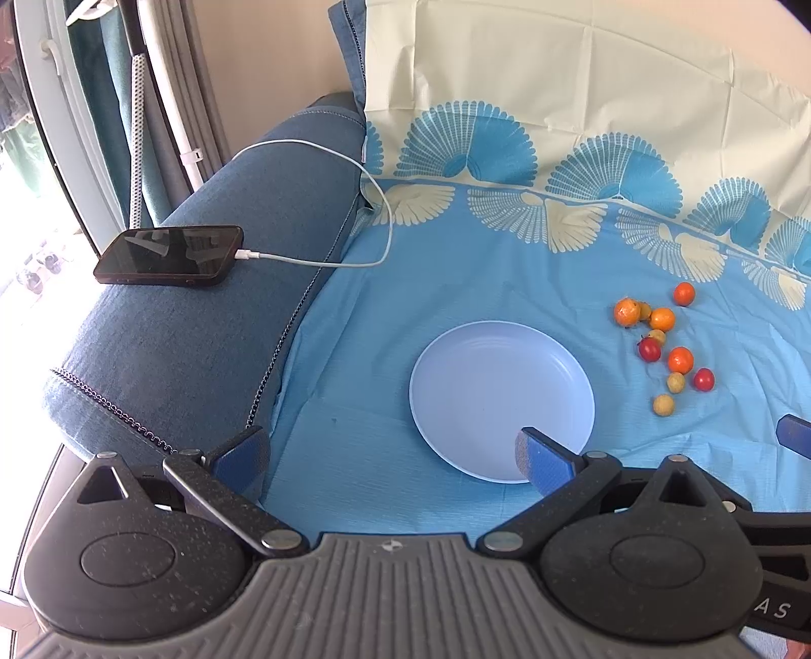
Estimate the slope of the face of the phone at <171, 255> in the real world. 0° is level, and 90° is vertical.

9 degrees.

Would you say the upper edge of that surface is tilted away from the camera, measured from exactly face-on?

Yes.

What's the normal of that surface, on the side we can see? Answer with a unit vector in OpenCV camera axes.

[0.12, -0.62, -0.77]

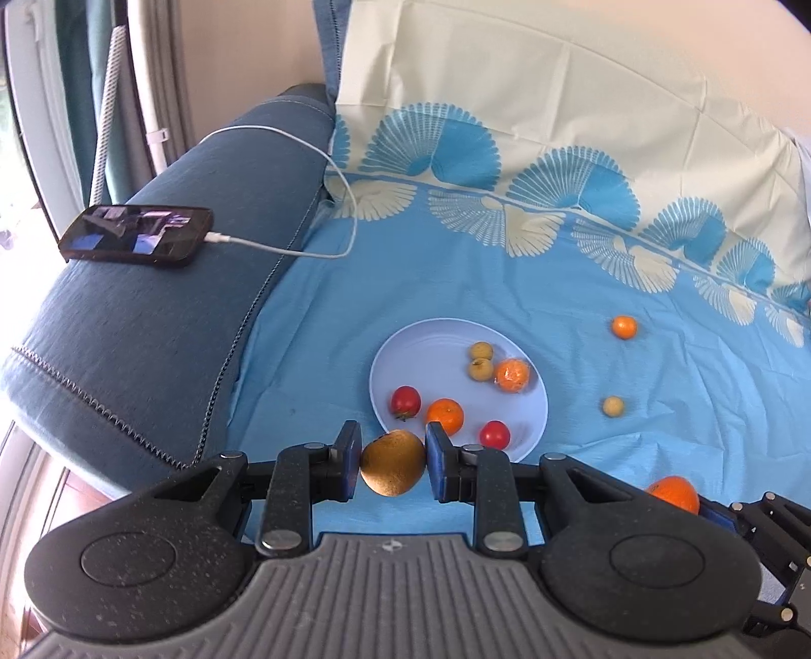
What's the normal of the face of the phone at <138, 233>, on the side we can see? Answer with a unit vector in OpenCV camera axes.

[0.26, -0.61, -0.75]

